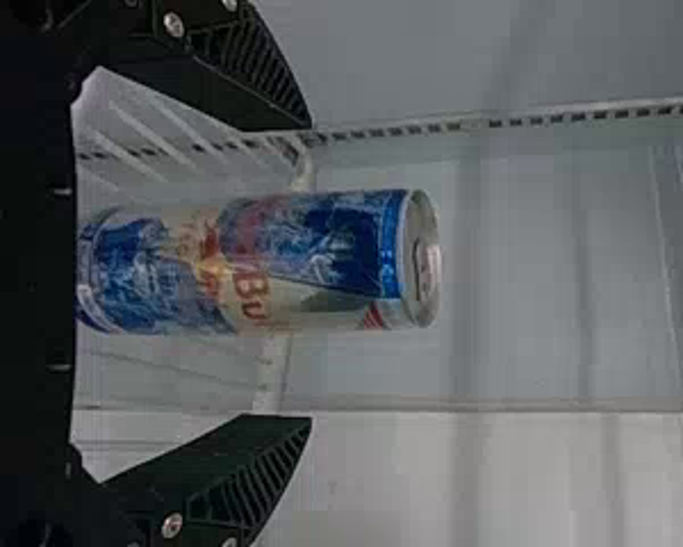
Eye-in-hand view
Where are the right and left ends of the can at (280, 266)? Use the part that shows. (440, 255) and (75, 280)
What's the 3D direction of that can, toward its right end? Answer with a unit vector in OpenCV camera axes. [0.92, -0.06, -0.39]
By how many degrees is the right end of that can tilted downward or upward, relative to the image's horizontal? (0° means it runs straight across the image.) up by 4 deg
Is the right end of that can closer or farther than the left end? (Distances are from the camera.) closer
